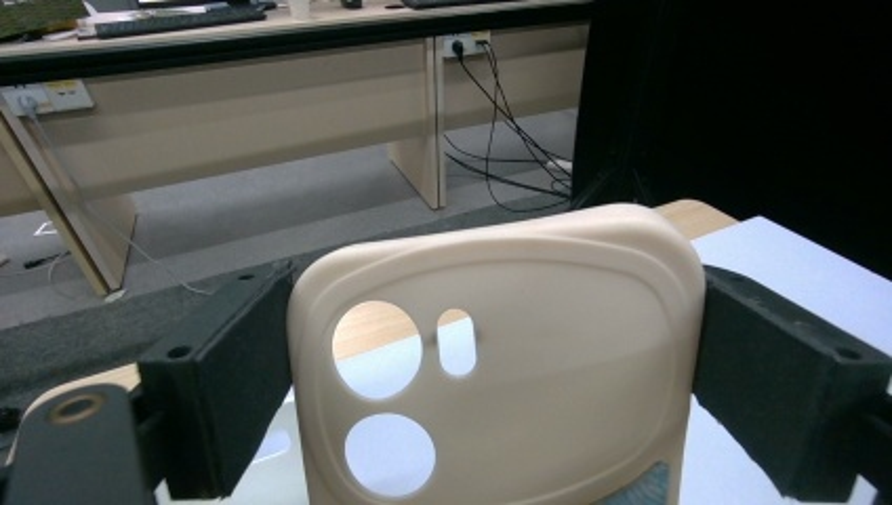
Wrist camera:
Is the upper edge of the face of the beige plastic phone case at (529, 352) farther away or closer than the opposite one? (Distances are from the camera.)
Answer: Closer
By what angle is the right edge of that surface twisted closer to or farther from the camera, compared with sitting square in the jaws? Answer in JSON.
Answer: {"direction": "none", "degrees": 0}
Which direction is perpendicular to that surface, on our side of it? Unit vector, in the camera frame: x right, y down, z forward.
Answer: (0.00, 0.18, -0.98)
